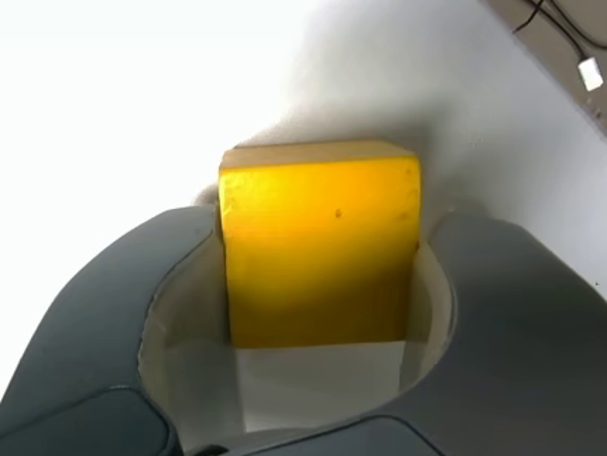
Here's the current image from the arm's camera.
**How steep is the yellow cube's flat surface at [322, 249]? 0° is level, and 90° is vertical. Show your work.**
Normal (right, down, forward): [0.04, 0.20, -0.98]
Up: [0.03, 0.22, -0.97]
Result: 1°

